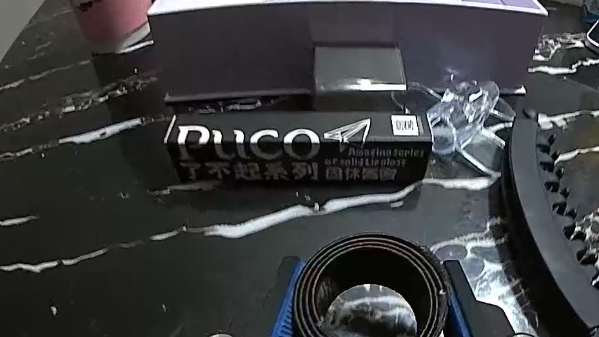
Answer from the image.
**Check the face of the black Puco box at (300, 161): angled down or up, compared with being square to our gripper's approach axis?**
Down.

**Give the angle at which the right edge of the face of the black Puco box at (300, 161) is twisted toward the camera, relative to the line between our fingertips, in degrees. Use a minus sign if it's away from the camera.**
-3

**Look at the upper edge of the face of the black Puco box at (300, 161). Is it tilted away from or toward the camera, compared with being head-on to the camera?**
Toward.

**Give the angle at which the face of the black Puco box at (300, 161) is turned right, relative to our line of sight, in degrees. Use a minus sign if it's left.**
-5

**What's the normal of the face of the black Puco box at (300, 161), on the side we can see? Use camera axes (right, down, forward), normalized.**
x=-0.06, y=0.69, z=-0.72

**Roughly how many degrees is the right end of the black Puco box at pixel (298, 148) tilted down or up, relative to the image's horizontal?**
Up by 1 degree.

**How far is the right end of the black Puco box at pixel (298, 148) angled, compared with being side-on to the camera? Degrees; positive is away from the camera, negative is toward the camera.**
-6

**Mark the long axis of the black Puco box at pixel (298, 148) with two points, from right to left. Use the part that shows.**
(431, 147) and (165, 151)

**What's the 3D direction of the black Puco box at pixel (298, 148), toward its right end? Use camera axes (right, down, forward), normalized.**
x=1.00, y=-0.02, z=-0.09

